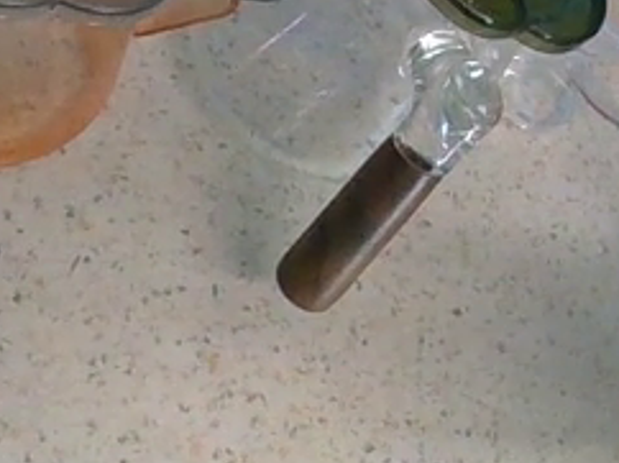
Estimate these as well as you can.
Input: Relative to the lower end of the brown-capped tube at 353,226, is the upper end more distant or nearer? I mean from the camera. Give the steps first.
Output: Ends: upper 415,153; lower 291,301
Axis, lower to upper (right, down, forward): x=0.56, y=-0.69, z=-0.47
Result: nearer
